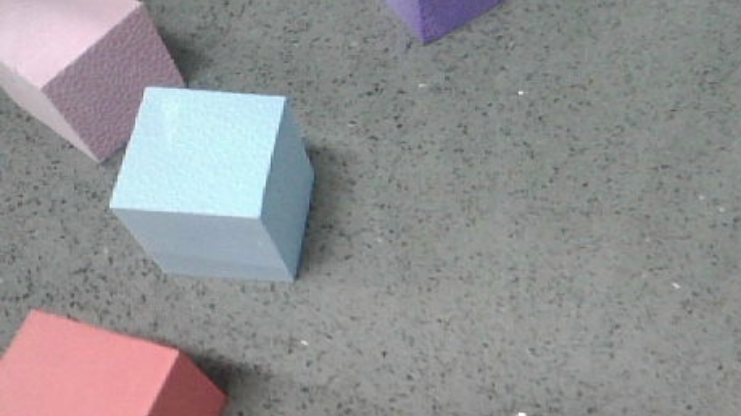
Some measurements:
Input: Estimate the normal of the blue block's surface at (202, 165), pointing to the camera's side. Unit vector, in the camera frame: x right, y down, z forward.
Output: x=-0.12, y=-0.50, z=-0.86
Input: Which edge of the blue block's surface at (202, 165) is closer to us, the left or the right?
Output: The right edge.
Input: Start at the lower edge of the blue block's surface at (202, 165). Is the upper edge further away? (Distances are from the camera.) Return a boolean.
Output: True
